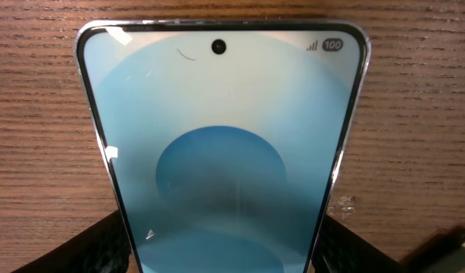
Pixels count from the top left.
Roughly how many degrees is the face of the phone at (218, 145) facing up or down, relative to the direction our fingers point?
down by 2°
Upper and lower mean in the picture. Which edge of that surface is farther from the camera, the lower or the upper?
lower
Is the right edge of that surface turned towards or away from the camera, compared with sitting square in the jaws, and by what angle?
towards by 1°
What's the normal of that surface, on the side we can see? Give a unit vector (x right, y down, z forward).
x=0.02, y=0.47, z=-0.88
